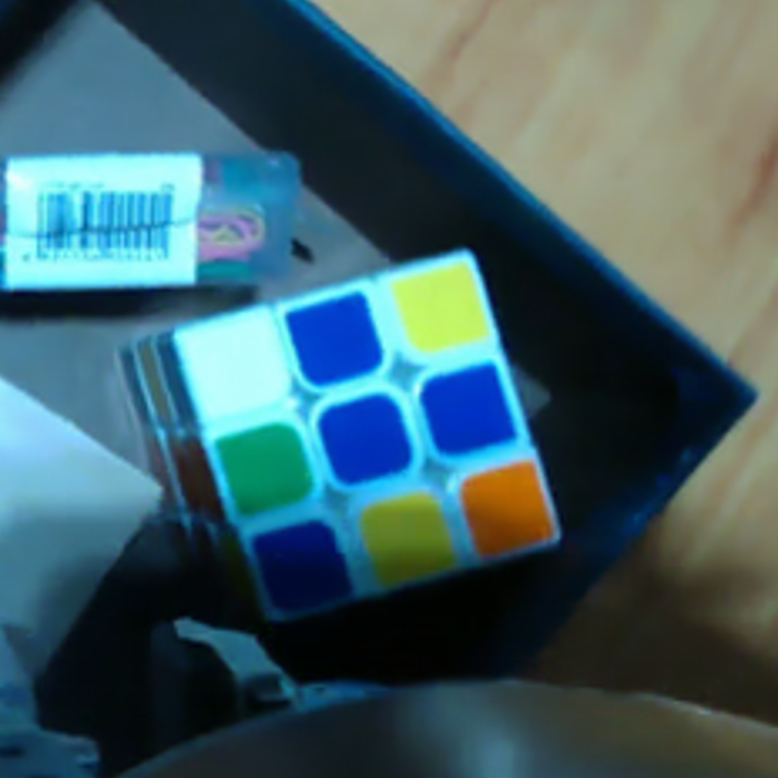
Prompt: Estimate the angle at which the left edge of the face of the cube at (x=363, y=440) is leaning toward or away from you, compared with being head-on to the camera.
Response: 18° toward me

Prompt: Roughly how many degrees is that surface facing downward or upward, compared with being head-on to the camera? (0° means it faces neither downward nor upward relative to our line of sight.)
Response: 0°

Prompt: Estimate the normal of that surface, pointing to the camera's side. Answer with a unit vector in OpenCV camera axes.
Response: [0.33, -0.03, -0.95]

